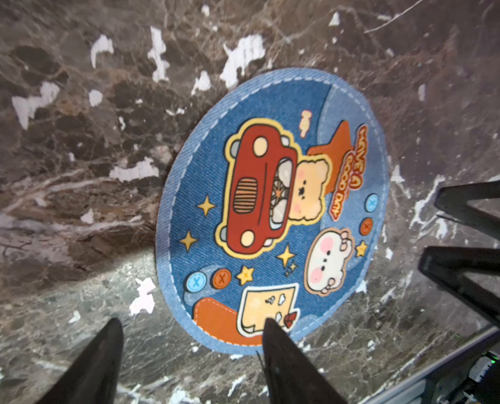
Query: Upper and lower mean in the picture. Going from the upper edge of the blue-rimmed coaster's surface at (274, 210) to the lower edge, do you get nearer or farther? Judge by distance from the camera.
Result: Farther.
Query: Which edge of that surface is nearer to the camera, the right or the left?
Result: Left.
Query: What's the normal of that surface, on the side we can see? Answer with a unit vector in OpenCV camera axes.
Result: x=0.53, y=0.24, z=-0.81
